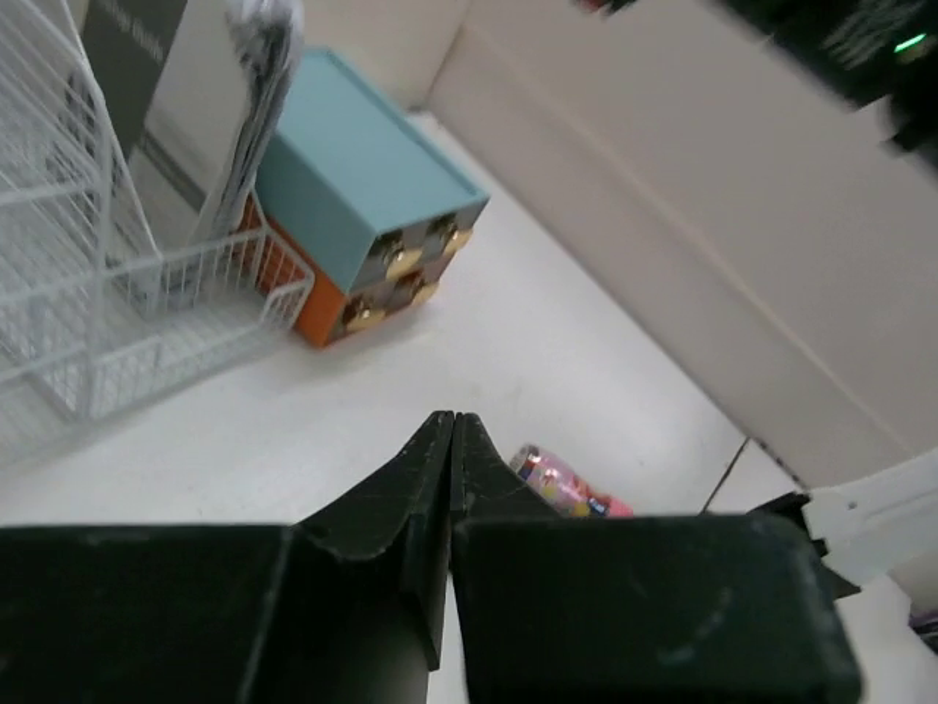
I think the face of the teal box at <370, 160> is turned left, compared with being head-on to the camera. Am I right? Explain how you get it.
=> Normal (right, down, forward): (0.47, -0.62, -0.63)
Result: No
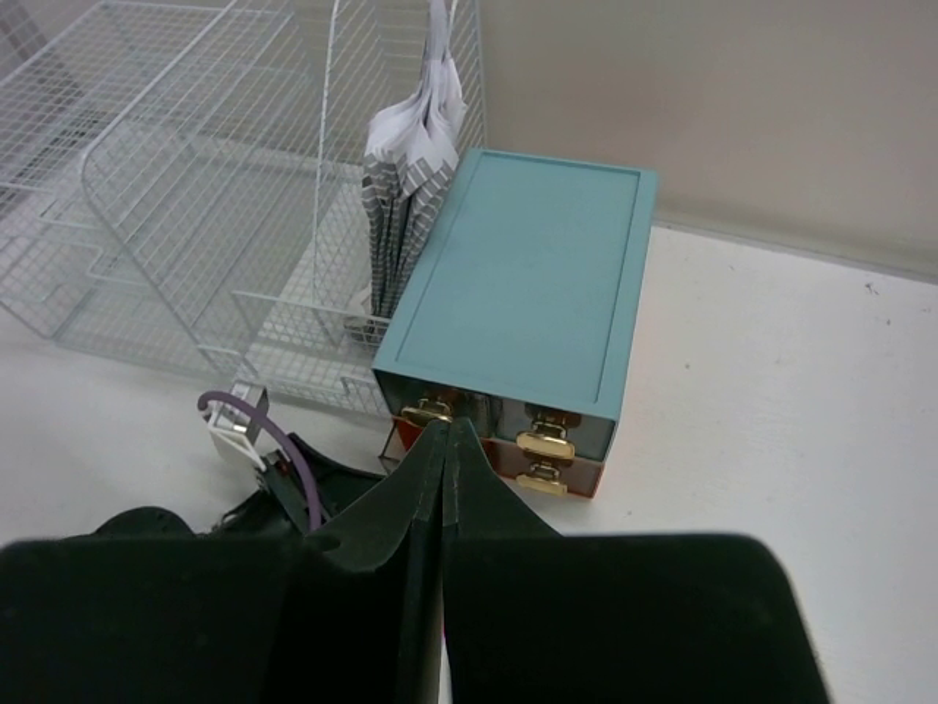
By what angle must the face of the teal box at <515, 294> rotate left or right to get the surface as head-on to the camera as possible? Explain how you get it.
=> Normal (right, down, forward): (-0.07, -0.56, -0.83)
Result: 0 degrees
